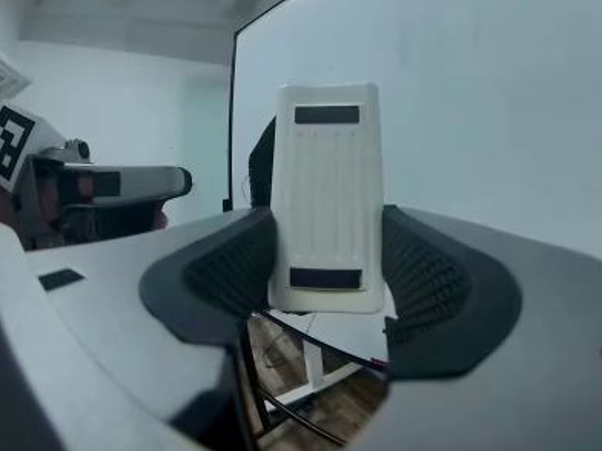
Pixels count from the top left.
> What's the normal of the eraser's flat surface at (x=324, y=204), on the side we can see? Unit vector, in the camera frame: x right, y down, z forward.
(-0.20, 0.15, -0.97)
